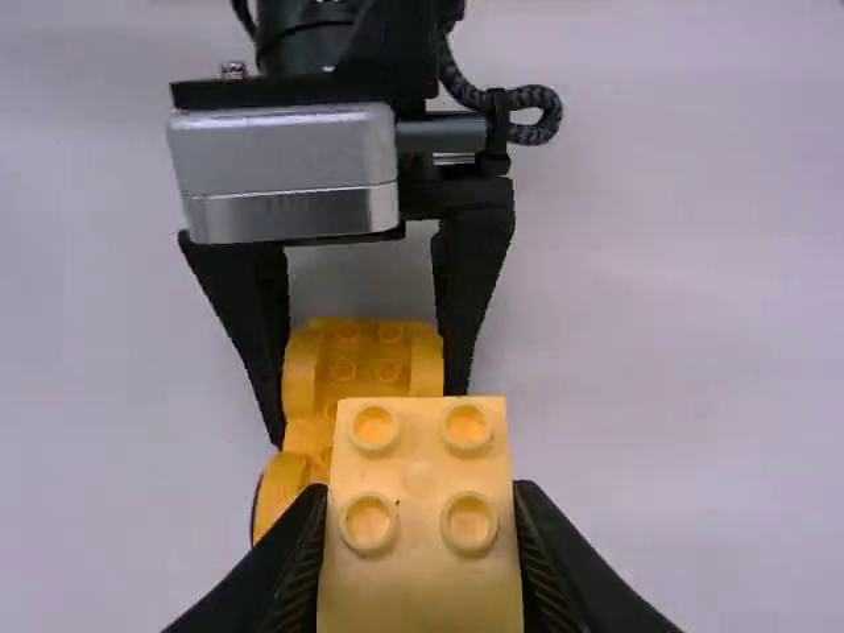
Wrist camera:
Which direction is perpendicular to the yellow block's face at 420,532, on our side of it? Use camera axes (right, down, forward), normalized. x=-0.01, y=-0.53, z=-0.85
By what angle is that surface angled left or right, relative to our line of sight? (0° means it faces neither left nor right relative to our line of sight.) 1° left
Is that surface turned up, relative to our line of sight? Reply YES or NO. YES
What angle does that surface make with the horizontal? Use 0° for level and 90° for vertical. 4°
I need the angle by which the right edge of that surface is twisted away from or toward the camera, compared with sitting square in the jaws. 0°
